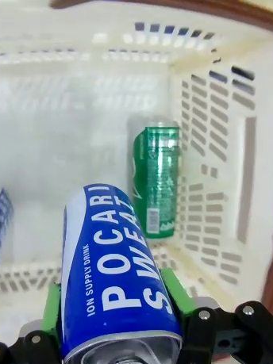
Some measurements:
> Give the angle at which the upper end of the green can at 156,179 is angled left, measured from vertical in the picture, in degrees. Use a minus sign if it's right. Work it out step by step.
Ends: upper 156,119; lower 154,239
Result: -1
